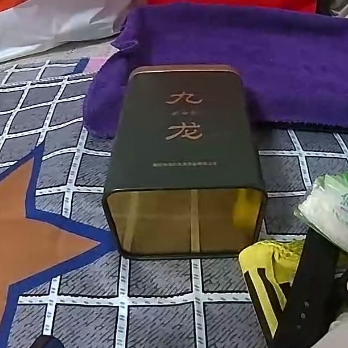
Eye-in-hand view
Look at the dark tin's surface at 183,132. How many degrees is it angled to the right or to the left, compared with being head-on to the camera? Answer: Left by 2 deg.
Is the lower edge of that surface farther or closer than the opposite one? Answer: Closer.
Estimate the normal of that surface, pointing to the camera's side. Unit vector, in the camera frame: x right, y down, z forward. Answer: x=-0.05, y=-0.70, z=-0.72
